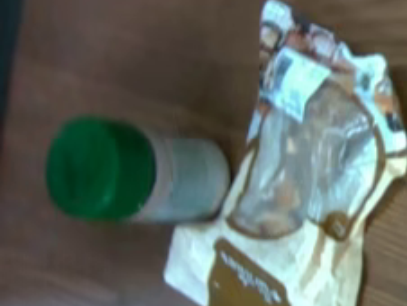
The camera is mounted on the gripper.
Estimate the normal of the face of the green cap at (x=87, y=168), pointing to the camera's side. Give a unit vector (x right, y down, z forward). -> (-0.73, -0.13, -0.67)
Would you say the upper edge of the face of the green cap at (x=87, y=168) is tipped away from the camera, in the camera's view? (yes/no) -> Yes.
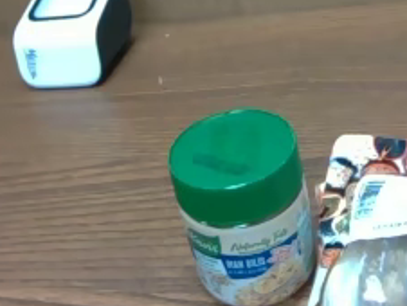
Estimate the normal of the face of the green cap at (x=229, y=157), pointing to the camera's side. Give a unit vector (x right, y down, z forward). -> (-0.23, -0.74, -0.63)
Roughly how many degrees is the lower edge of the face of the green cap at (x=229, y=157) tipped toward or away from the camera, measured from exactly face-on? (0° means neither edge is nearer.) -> Toward by 49 degrees.
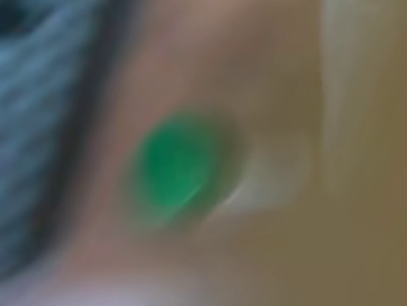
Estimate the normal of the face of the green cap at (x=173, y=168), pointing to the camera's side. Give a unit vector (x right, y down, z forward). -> (-0.76, -0.14, -0.64)
